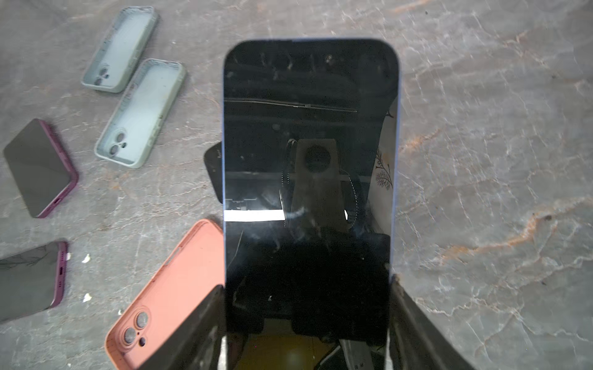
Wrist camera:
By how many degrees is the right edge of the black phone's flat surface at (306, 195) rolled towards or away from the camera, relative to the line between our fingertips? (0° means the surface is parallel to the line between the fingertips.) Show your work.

Normal (right, down, forward): x=-0.09, y=0.08, z=-0.99
Line between the fingertips: x=1.00, y=0.00, z=-0.03
Result: Towards by 4 degrees.

